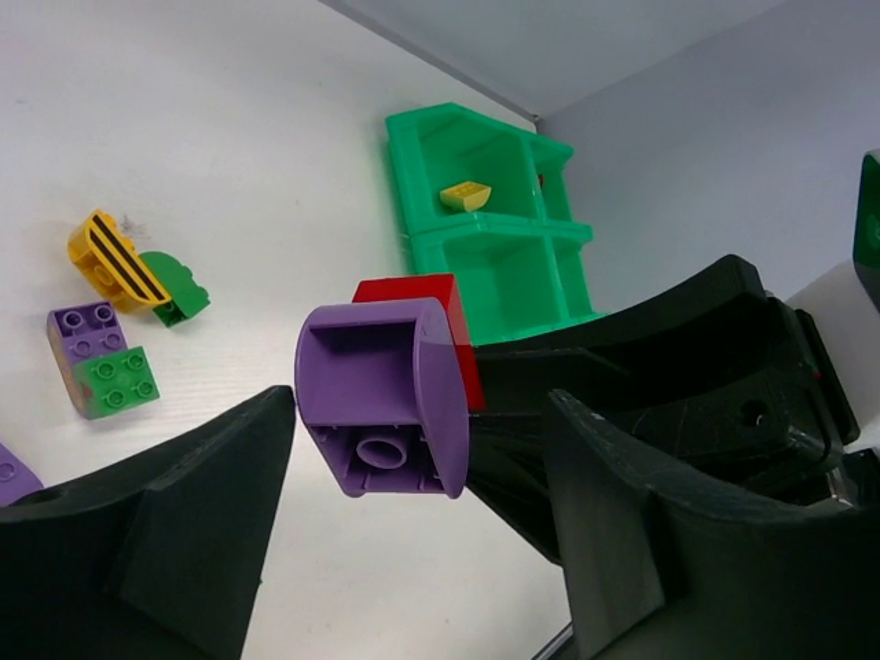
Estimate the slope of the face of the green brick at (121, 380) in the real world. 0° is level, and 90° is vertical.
5°
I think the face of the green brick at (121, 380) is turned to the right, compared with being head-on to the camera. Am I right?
yes
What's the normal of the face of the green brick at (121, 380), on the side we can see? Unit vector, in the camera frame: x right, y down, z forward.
x=0.71, y=-0.15, z=-0.69
